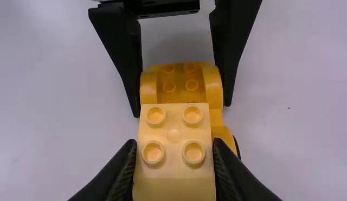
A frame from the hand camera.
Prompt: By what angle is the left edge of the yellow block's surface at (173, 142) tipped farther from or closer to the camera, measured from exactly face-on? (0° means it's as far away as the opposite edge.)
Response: Farther from the camera by 3 deg.

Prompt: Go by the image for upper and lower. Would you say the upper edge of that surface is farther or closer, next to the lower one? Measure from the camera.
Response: Farther.

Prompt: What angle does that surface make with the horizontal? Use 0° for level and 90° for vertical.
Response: 1 deg.

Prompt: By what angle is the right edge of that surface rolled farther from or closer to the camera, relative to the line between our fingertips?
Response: Closer to the camera by 2 deg.

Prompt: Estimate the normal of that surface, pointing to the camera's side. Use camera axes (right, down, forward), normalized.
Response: x=-0.05, y=-0.47, z=-0.88

